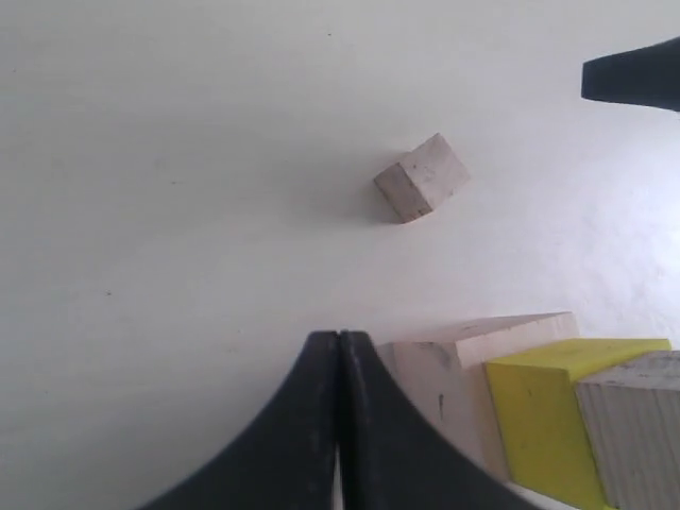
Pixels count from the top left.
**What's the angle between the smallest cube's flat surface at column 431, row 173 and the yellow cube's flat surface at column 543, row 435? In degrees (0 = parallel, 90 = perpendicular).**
88°

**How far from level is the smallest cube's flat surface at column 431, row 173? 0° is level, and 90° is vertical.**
2°

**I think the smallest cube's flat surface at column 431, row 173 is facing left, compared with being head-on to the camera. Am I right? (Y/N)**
N

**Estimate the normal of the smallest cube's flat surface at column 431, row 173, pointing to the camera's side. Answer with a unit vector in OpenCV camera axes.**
x=0.35, y=-0.19, z=-0.92

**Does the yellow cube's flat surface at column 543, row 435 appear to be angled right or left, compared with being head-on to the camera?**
left

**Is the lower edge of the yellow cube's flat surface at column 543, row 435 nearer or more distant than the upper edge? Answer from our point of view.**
more distant

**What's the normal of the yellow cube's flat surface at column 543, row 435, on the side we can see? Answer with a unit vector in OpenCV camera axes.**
x=-0.92, y=0.15, z=-0.35

